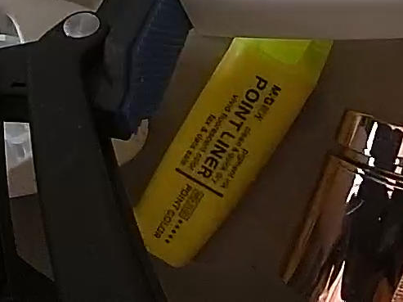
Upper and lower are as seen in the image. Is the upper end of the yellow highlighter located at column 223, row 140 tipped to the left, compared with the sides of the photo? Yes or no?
No
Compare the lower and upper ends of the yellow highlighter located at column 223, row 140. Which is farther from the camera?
Lower
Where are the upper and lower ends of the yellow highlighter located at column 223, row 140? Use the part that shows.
column 297, row 23 and column 146, row 250
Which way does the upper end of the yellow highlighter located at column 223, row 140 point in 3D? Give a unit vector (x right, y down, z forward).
[0.52, -0.81, -0.26]
